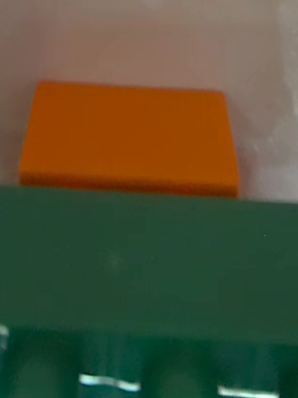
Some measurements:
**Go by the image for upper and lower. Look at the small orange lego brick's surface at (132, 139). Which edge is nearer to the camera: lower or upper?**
Lower

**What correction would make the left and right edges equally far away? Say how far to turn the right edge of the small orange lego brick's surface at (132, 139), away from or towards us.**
Turn it towards us by 5°

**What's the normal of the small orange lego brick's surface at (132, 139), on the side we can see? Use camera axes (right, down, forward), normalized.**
[0.09, -0.56, -0.82]

